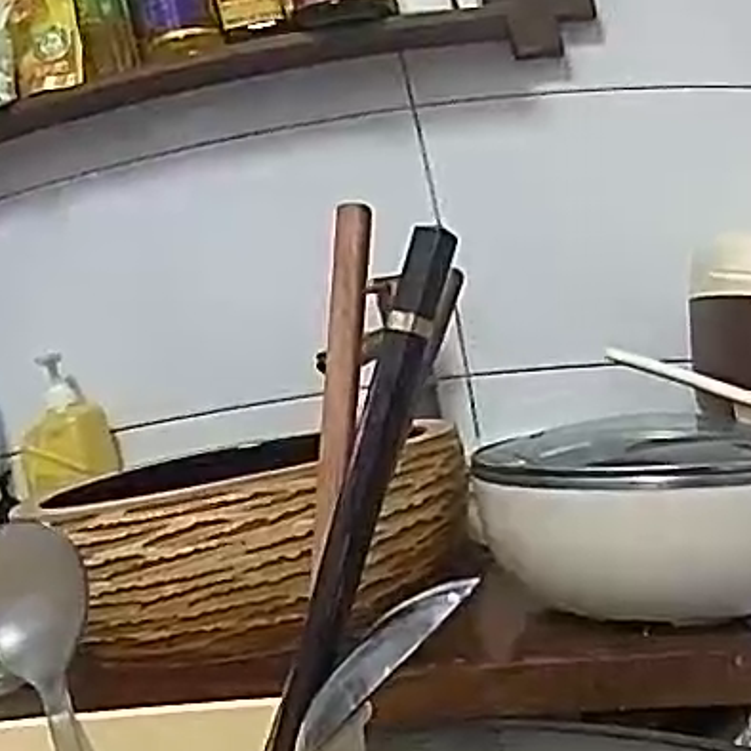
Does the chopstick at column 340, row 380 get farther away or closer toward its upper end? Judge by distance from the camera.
Farther away
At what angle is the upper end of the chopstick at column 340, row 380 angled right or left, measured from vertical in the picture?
Right by 5 deg
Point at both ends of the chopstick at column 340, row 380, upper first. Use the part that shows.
column 355, row 203 and column 323, row 559
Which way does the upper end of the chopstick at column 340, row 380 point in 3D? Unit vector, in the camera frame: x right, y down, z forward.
x=0.10, y=-0.97, z=0.23
